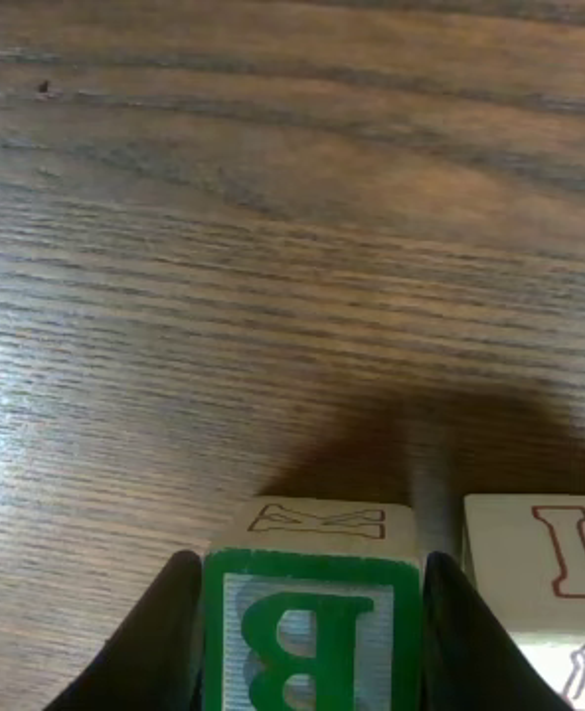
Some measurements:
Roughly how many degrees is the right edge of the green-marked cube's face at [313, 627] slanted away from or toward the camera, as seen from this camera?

toward the camera by 5 degrees

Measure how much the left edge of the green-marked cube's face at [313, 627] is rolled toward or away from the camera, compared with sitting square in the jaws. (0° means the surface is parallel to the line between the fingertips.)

away from the camera by 5 degrees

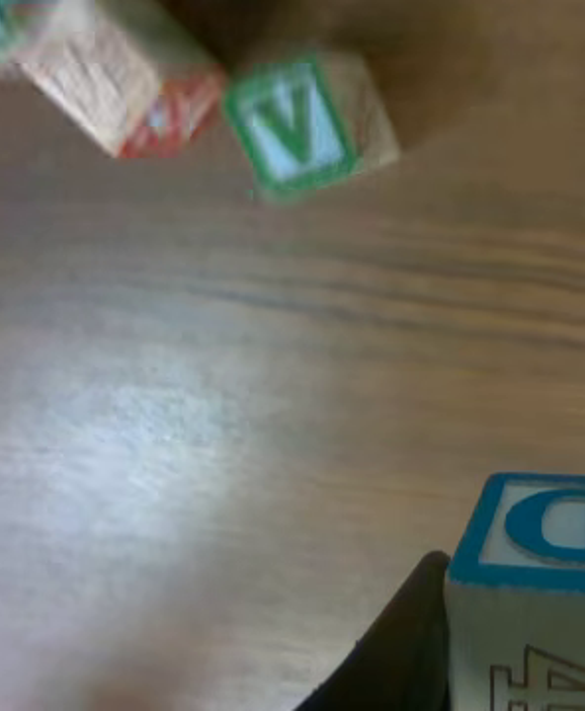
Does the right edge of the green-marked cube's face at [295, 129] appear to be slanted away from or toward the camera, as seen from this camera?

toward the camera

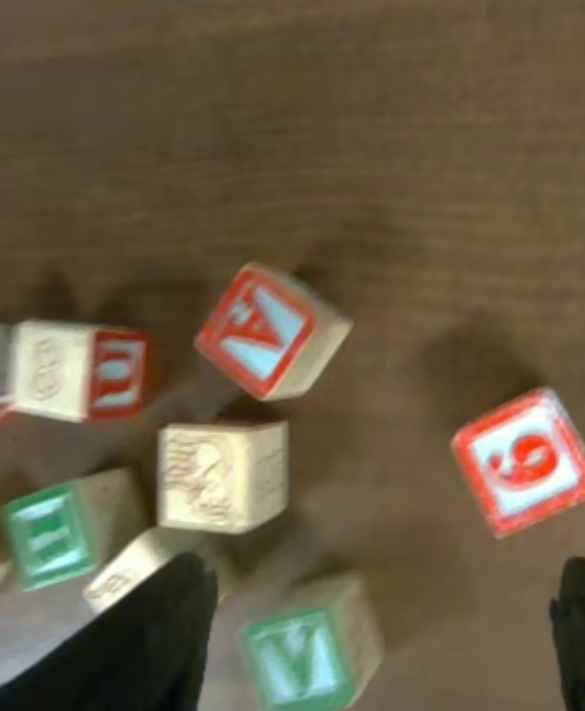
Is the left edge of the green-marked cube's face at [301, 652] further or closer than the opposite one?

further

